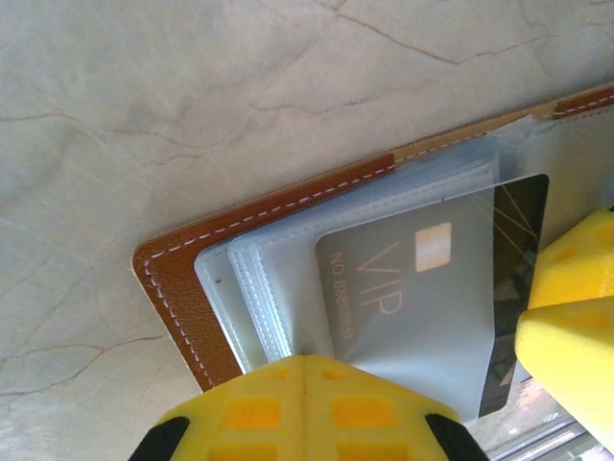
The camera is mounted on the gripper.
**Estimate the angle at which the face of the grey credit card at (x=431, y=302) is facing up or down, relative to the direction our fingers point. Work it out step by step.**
Normal (right, down, forward): x=0.33, y=0.42, z=-0.85
Fingers: x=-0.02, y=-0.44, z=0.90
Result: 1 degree down

